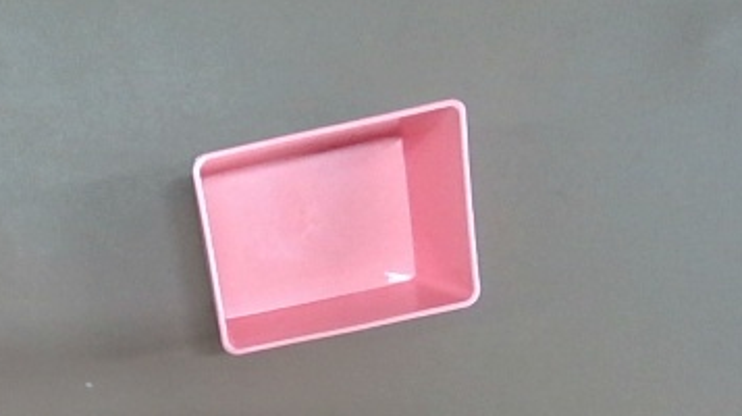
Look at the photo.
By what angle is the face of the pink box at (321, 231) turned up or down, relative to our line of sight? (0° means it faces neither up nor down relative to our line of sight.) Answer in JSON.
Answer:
{"direction": "down", "degrees": 2}
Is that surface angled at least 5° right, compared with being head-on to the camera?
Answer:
Yep
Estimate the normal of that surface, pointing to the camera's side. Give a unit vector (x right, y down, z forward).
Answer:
x=0.33, y=0.02, z=-0.95
